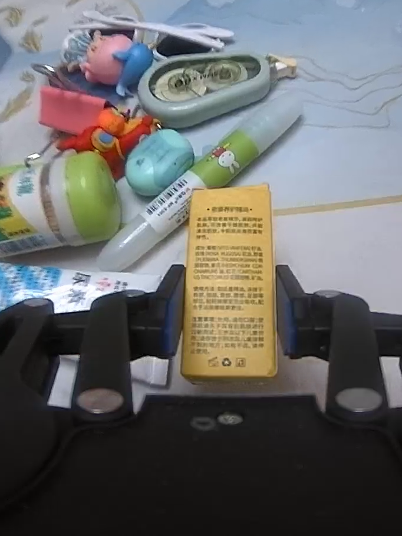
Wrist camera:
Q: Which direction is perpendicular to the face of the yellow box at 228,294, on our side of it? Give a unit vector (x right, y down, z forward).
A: x=-0.12, y=-0.39, z=-0.91
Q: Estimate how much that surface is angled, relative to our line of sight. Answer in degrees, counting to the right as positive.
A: -4
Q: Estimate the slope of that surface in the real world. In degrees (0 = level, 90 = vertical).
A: 3 degrees
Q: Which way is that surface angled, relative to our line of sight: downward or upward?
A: upward
